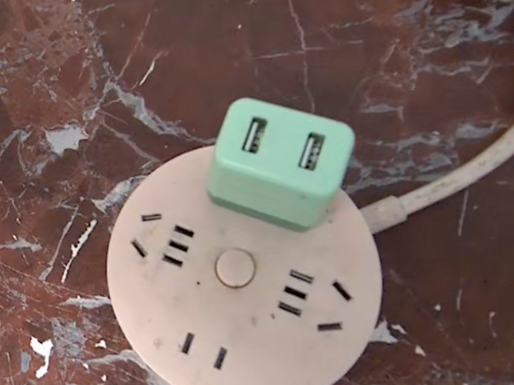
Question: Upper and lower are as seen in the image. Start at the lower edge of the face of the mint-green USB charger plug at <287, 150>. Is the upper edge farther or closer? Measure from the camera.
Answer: Farther.

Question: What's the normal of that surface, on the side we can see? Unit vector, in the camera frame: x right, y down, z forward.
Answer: [0.12, -0.35, -0.93]

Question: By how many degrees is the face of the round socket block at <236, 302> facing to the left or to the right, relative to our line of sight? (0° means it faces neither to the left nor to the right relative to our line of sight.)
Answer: To the right by 5 deg.

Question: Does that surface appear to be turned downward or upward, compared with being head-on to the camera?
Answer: Upward.

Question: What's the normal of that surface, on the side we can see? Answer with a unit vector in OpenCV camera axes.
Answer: [0.12, -0.31, -0.94]

